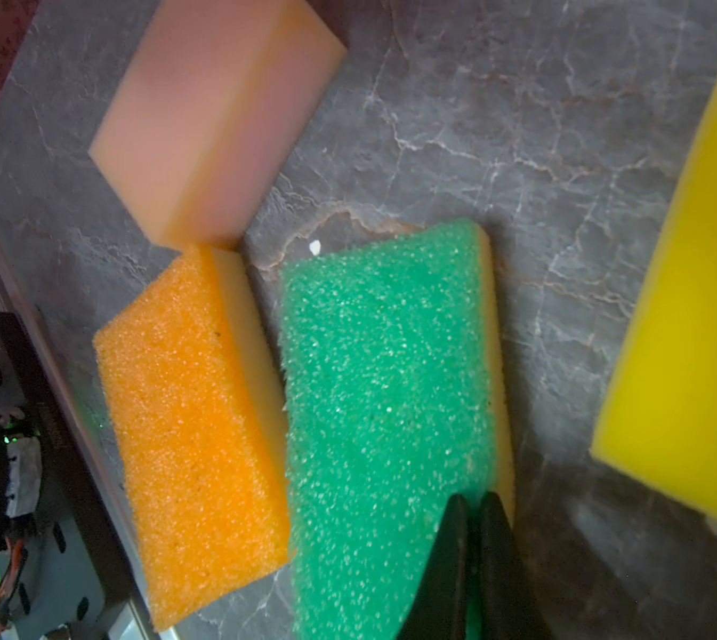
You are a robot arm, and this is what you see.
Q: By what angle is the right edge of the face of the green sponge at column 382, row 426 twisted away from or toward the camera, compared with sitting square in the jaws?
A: 18 deg toward.
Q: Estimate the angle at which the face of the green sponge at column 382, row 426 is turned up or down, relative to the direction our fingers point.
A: 36 deg up.
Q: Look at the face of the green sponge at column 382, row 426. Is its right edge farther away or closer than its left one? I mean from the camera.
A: Closer.
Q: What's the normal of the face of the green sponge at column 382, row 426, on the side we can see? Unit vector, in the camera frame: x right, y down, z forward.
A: x=-0.56, y=-0.13, z=-0.82
